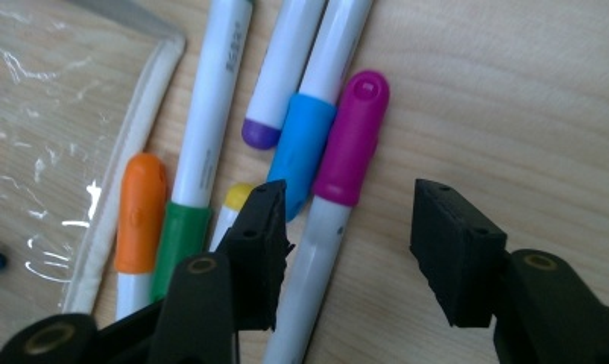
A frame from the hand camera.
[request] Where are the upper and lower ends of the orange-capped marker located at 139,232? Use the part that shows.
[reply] 147,153 and 131,318
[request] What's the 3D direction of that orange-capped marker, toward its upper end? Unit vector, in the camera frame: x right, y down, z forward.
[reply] (0.11, -0.99, -0.03)
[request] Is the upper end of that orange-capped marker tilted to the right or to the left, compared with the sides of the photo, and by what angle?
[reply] to the right by 5°
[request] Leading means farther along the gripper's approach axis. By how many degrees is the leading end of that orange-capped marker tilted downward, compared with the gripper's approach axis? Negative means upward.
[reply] -74
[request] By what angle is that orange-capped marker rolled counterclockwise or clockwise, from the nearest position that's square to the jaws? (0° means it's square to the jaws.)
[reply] clockwise by 6°
